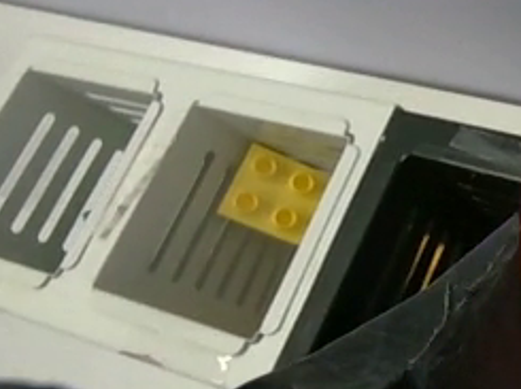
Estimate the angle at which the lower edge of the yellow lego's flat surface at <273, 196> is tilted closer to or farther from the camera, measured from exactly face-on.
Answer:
7° closer.
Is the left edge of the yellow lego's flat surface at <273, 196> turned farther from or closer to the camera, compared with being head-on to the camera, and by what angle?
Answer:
4° closer.
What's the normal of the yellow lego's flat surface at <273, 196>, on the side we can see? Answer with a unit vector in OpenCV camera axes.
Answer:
[0.05, -0.13, -0.99]
